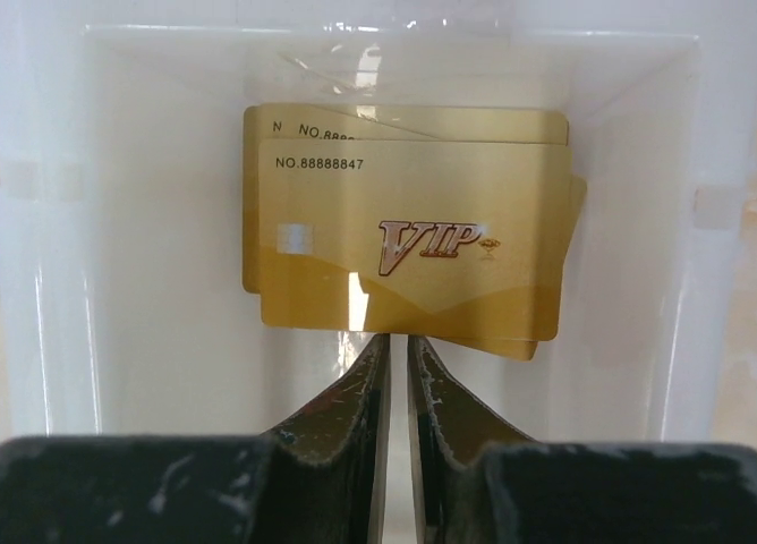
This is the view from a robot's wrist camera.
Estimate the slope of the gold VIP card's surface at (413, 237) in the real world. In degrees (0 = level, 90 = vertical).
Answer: 7°
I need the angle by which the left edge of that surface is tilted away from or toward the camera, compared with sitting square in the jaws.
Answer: away by 1°
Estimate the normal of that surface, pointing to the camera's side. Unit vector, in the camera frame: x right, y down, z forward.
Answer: [-0.08, 0.03, -1.00]
